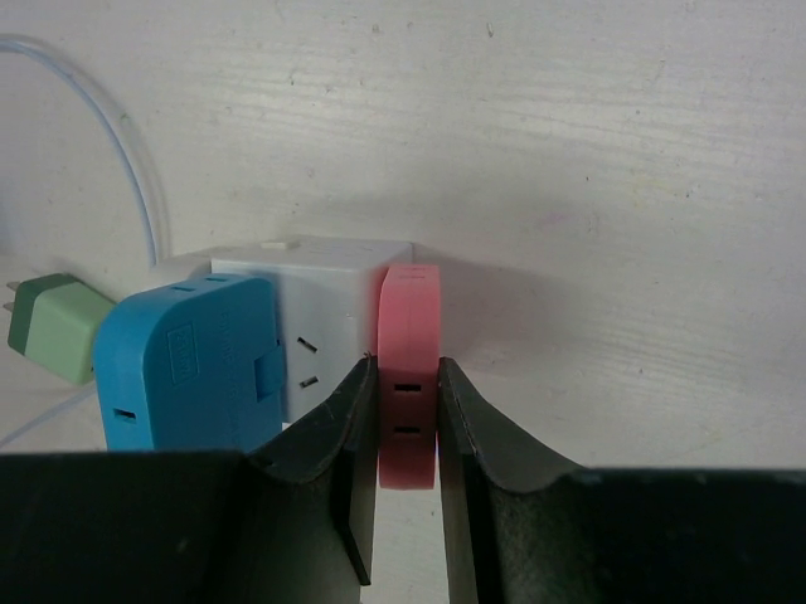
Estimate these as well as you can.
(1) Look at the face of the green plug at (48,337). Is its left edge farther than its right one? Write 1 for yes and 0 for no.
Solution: 1
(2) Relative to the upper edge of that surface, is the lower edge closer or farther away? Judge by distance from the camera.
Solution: Farther away
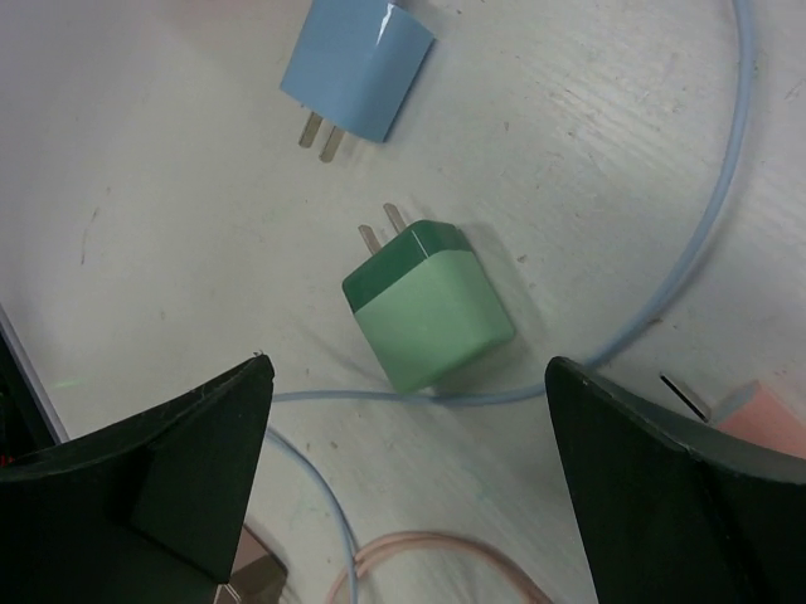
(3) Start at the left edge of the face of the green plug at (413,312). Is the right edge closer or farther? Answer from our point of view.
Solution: Closer
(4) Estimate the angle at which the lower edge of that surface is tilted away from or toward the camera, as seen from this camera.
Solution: 5° away from the camera
